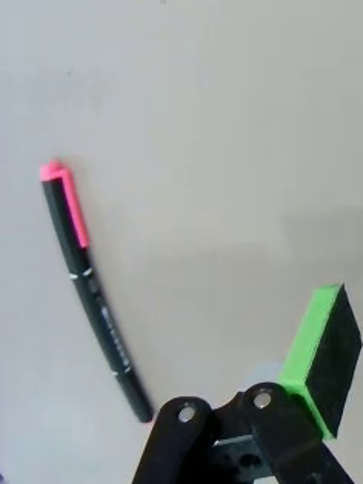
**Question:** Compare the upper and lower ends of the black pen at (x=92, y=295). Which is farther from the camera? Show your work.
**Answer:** Ends: upper (x=52, y=161); lower (x=147, y=422)
Axis, lower to upper (right, down, forward): x=-0.23, y=-0.90, z=-0.38
Result: the lower end

